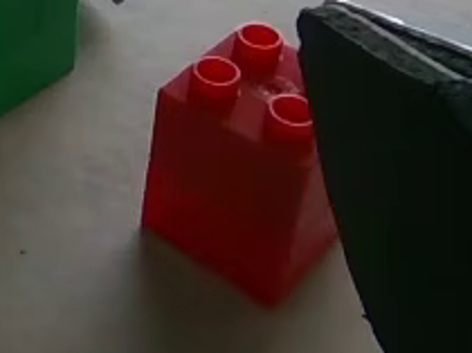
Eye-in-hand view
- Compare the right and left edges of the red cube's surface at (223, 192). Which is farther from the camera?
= left
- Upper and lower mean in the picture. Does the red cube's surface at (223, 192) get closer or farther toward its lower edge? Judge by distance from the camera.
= farther
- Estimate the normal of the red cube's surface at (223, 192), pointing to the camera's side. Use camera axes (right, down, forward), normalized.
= (-0.54, 0.50, -0.68)
